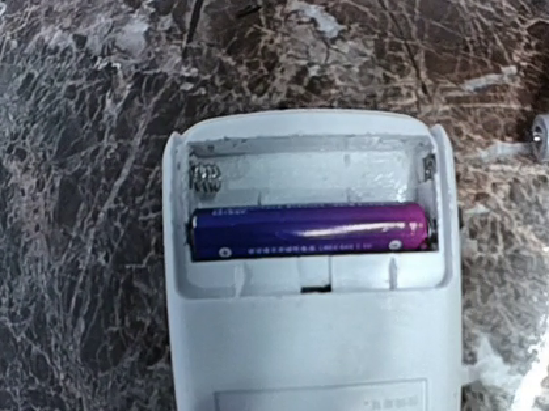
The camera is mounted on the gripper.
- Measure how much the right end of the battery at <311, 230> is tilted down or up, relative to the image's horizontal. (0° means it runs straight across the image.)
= 1 deg up
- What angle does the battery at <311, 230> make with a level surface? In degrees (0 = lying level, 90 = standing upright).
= 15 deg
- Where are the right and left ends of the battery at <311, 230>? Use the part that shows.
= <434, 228> and <189, 234>
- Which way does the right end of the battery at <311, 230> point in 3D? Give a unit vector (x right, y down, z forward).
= [1.00, -0.03, 0.01]
